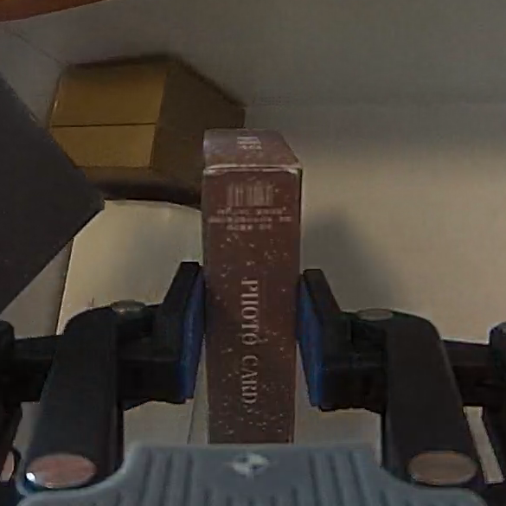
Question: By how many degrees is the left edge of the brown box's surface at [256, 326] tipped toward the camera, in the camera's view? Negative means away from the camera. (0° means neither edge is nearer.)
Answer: 0

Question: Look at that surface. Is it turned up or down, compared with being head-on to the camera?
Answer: down

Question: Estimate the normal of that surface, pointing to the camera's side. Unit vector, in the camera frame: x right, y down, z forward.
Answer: (0.00, 0.30, -0.95)

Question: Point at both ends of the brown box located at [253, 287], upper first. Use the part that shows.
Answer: [258, 130] and [249, 443]

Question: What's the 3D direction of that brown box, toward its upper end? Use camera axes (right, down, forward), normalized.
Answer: (0.03, -0.95, -0.32)

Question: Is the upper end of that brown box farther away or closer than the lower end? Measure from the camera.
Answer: closer

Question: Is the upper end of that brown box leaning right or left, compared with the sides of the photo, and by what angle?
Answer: 2° right

